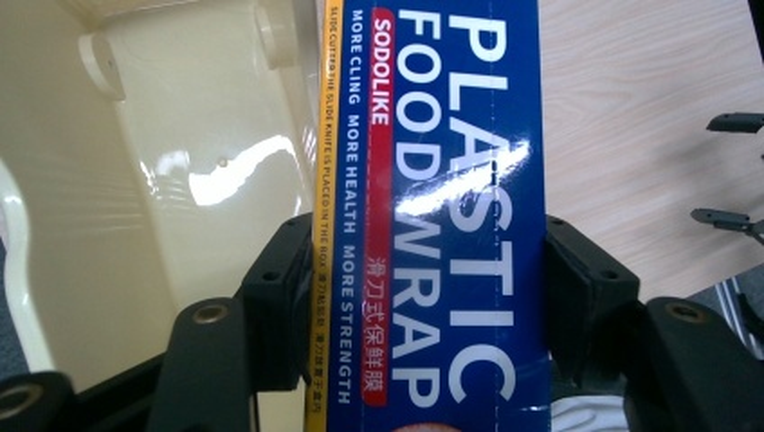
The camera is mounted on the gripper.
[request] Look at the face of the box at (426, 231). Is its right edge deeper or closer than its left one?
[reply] deeper
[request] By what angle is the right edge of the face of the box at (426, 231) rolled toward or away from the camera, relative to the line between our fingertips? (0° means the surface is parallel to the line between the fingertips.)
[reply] away from the camera by 6°
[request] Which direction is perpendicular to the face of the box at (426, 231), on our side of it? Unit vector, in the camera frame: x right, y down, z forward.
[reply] [0.10, -0.16, -0.98]
